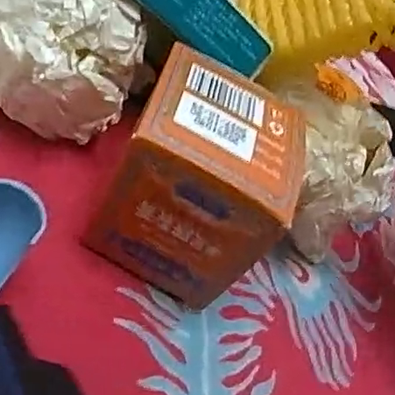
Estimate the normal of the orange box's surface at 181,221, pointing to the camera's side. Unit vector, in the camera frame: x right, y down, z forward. x=-0.20, y=0.67, z=-0.72
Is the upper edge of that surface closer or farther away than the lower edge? Closer
